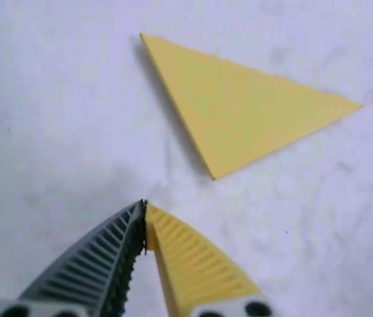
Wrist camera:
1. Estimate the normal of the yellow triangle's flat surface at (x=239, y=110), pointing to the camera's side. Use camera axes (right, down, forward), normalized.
(0.06, 0.06, -1.00)
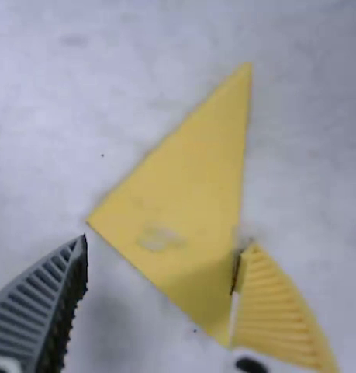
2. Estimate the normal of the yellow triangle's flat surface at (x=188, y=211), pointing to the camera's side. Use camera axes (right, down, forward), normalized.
(0.02, 0.25, -0.97)
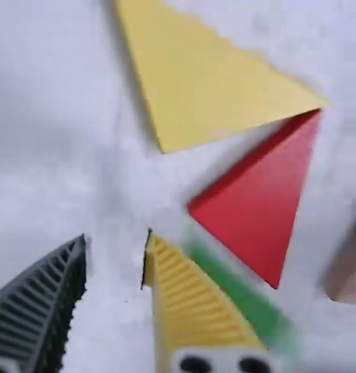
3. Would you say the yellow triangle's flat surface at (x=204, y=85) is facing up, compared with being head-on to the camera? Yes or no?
no
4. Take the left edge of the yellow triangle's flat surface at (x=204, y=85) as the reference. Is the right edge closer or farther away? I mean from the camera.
farther away
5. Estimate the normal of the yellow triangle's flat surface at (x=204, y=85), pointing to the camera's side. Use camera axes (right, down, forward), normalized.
(0.18, 0.40, -0.90)
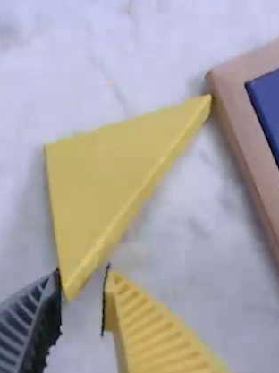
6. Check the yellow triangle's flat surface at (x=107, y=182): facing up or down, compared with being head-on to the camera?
up
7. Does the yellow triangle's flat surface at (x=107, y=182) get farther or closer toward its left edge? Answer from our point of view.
farther
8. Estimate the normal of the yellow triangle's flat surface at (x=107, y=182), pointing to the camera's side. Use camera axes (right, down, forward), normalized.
(-0.12, -0.56, -0.82)
